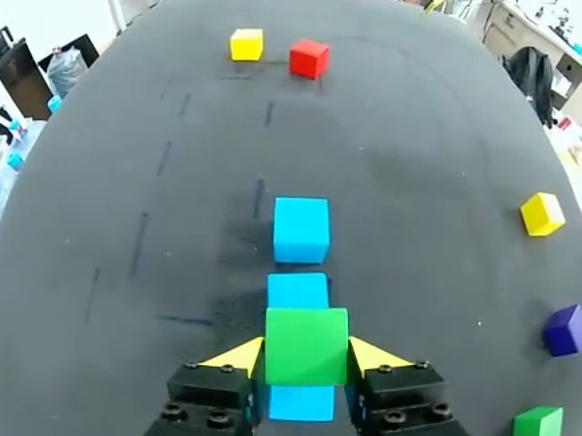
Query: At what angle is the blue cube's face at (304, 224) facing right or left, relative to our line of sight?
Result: right by 6°
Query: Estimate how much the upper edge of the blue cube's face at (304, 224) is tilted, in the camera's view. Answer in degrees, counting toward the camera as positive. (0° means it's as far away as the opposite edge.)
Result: -27
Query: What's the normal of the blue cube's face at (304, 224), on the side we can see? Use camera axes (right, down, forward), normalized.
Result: x=0.05, y=-0.47, z=-0.88
